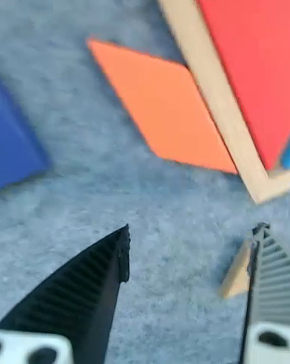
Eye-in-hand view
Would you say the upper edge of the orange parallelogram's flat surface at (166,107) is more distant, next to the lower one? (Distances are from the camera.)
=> No
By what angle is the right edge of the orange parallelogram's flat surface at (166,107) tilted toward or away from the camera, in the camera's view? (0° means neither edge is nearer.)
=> Away from the camera by 5°
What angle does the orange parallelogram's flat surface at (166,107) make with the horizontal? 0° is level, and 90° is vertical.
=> 1°
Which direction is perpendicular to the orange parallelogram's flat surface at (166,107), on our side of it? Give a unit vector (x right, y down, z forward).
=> [0.03, 0.49, -0.87]
